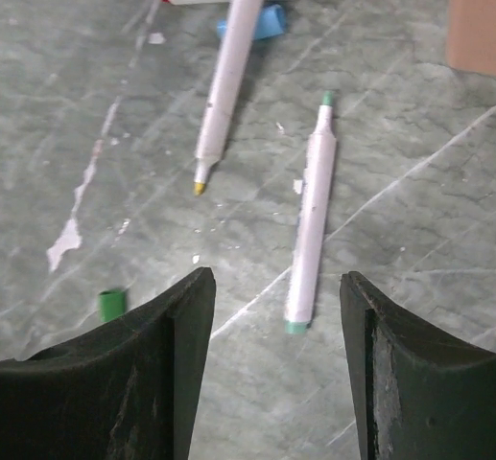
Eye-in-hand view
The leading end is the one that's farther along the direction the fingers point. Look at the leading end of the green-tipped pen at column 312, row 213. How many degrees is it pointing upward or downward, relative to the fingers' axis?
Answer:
49° upward
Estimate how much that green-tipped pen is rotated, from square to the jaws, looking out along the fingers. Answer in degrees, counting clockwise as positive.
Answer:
9
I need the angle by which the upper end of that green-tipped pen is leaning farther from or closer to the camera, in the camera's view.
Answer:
7° closer to the camera
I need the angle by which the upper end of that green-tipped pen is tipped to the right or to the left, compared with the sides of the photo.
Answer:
7° to the right
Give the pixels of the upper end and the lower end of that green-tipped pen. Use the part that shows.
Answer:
column 328, row 91 and column 297, row 333
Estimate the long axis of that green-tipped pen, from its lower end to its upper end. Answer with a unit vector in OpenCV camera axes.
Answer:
x=0.10, y=-0.98, z=-0.17
